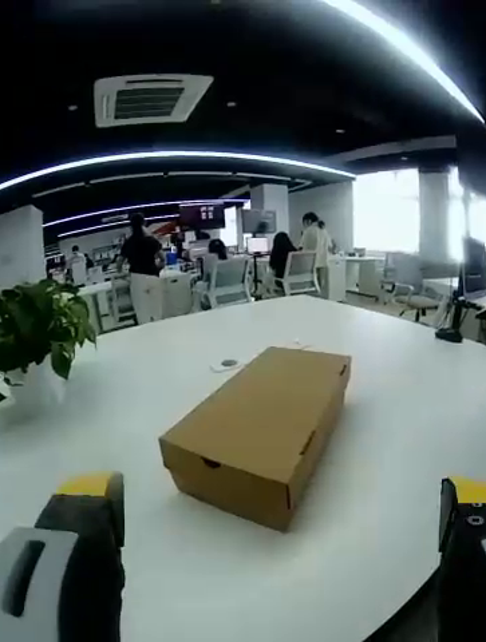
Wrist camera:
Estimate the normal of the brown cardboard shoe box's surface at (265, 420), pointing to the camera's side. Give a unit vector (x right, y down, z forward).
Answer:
[-0.07, -0.96, -0.28]
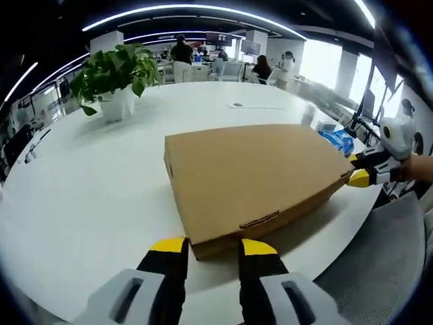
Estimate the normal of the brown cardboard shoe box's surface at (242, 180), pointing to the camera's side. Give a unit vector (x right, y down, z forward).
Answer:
[0.06, -0.74, -0.67]
